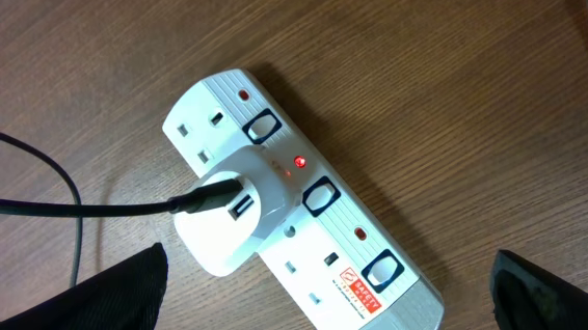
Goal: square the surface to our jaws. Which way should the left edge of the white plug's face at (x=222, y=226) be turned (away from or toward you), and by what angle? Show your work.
Normal (right, down, forward): [-0.43, 0.16, -0.89]
Line between the fingertips: [0.99, 0.01, -0.11]
Result: turn it toward me by 19°
